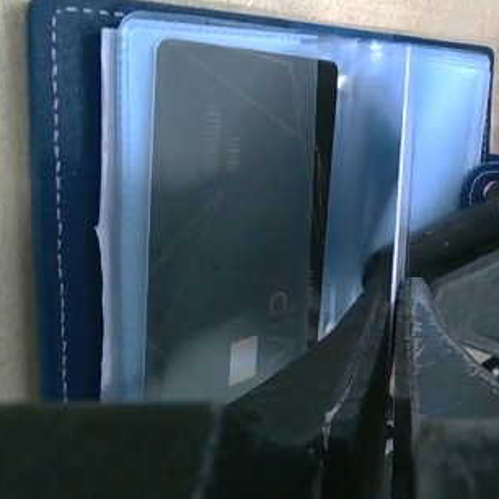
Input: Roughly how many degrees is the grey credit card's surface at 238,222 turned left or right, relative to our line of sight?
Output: Right by 39 deg.
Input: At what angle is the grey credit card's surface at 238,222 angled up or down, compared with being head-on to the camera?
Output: Down by 15 deg.
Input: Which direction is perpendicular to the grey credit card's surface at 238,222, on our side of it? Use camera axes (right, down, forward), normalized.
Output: x=0.64, y=0.23, z=-0.74
